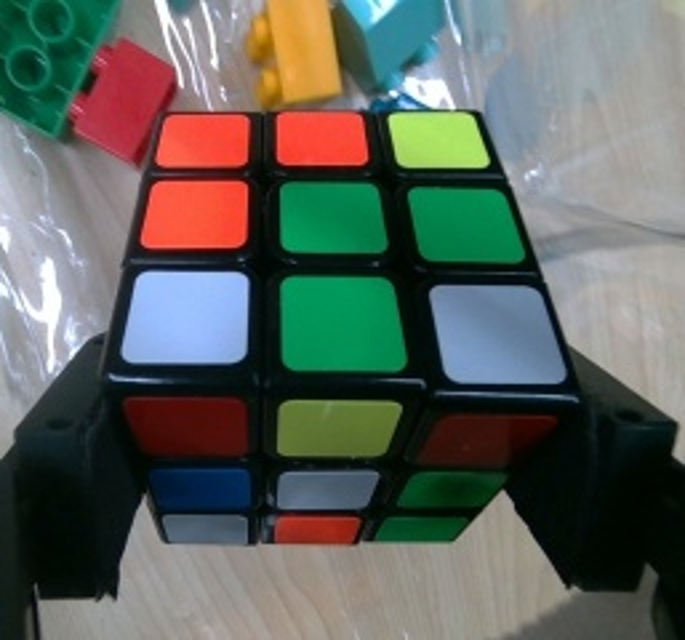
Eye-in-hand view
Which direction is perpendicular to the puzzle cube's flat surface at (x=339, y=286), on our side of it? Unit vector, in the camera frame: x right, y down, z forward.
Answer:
[0.12, -0.53, -0.84]
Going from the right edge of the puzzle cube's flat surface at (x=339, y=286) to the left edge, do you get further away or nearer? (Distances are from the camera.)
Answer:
nearer
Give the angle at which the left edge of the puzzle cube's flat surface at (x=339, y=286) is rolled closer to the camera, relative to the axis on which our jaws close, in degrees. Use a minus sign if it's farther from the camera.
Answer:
1
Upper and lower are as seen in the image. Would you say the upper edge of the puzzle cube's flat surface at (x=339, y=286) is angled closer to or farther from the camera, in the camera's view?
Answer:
farther from the camera
